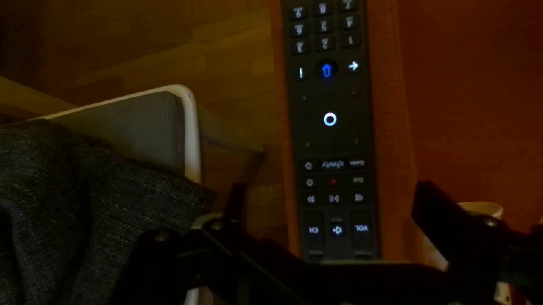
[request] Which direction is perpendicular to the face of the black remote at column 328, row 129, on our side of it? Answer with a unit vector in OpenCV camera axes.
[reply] [-0.23, 0.01, -0.97]
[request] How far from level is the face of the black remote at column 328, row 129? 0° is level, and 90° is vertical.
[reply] 11 degrees
